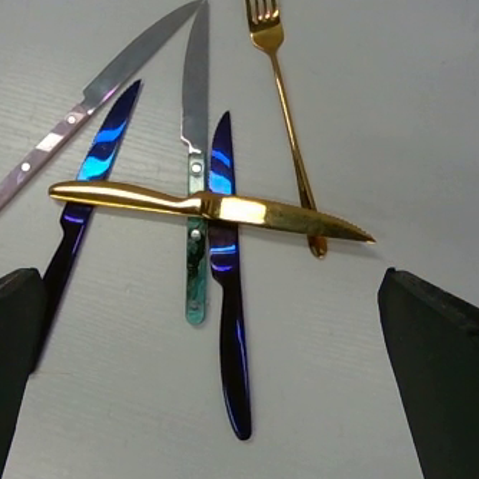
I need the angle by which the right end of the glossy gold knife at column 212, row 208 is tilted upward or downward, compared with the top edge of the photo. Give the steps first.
Ends: right column 376, row 230; left column 49, row 186
Result: 8 degrees downward.
